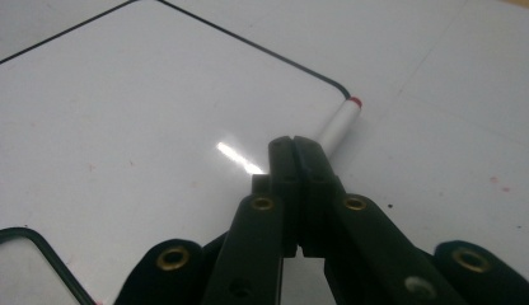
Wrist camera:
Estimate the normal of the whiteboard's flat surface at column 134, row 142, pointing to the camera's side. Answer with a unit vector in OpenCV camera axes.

x=-0.03, y=-0.57, z=-0.82

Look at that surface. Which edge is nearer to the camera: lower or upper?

The lower edge.

